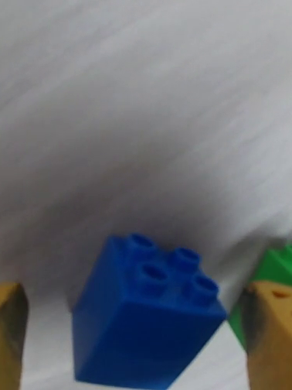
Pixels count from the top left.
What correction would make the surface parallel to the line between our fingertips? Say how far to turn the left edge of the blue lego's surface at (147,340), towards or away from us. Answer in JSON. {"turn": "away", "degrees": 7}
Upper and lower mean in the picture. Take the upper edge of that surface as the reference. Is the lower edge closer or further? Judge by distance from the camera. Further
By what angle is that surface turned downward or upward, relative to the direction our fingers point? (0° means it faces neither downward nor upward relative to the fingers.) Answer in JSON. {"direction": "up", "degrees": 15}
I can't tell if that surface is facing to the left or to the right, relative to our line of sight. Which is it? Right
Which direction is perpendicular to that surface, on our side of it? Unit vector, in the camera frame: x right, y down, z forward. (0.18, 0.35, -0.92)
